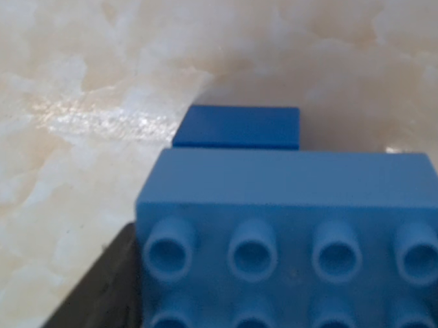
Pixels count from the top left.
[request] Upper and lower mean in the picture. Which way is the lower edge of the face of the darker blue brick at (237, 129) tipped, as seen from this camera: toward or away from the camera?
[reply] Toward
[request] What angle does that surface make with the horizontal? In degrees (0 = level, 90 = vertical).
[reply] 88 degrees
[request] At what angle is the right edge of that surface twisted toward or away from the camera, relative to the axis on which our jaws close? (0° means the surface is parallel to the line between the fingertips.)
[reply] 1 degree away
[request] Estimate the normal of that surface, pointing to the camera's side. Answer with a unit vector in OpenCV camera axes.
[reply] x=-0.03, y=-0.88, z=-0.48
